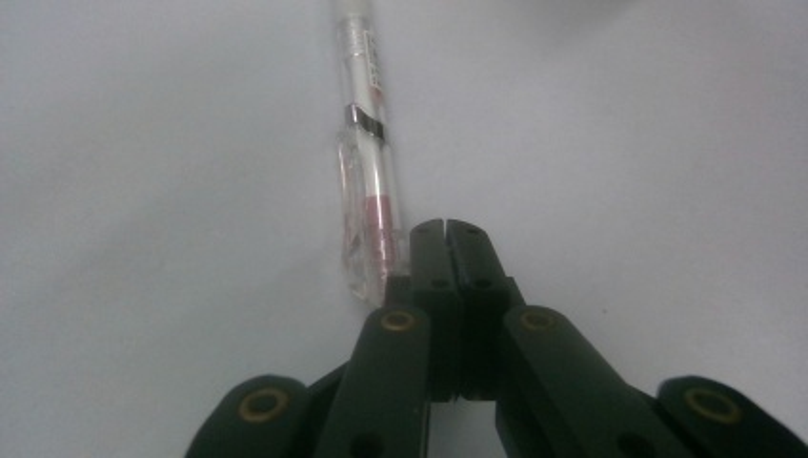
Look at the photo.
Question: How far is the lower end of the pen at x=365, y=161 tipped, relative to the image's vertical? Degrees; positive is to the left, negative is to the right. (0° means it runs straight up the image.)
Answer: -3

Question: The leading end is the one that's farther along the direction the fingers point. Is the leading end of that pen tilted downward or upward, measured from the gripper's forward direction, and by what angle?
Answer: 54 degrees upward.

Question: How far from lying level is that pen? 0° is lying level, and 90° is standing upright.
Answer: 1 degree.

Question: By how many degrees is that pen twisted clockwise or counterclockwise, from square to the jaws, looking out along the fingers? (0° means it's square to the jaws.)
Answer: 6 degrees counterclockwise.

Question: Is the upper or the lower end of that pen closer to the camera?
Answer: The lower end.

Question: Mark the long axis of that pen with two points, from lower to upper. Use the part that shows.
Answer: x=374, y=304 and x=356, y=0

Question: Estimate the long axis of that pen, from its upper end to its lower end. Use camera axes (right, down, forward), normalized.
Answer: (0.08, 0.95, -0.31)

